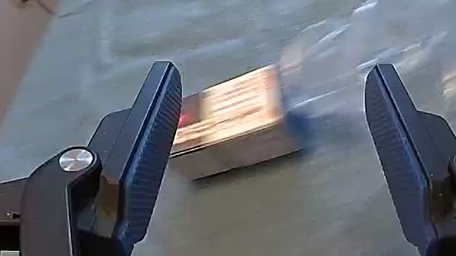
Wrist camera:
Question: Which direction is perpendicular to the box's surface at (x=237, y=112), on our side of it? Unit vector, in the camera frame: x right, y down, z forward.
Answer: [-0.53, -0.41, -0.75]

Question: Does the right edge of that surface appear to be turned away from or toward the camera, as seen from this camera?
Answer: Toward the camera.

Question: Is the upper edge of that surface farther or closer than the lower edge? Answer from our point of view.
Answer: Farther.

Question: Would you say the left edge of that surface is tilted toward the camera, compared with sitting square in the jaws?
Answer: No.

